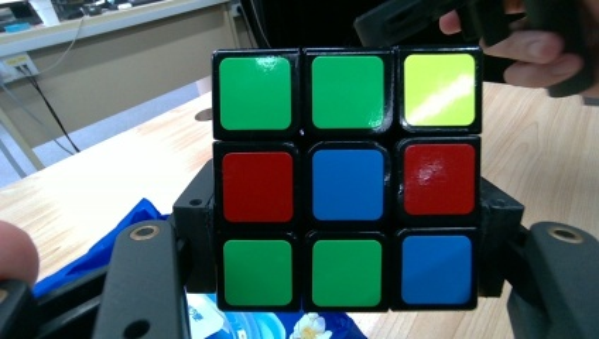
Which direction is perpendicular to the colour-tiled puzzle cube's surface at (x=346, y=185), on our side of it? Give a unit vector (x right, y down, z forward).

(-0.04, 0.08, -1.00)

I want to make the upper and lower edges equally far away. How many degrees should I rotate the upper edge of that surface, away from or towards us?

Turn it 8 deg away from us.

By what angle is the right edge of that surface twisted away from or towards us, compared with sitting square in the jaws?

3 deg towards us.

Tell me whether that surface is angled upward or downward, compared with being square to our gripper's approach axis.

Upward.

